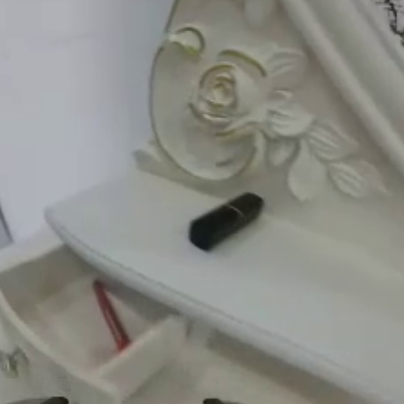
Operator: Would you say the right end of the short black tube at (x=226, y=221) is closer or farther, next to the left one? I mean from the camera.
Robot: Farther.
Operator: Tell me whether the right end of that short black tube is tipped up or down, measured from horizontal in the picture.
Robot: Up.
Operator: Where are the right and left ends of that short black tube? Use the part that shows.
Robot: (x=262, y=198) and (x=191, y=243)
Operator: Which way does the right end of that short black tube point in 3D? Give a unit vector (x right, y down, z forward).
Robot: x=0.67, y=-0.35, z=0.65
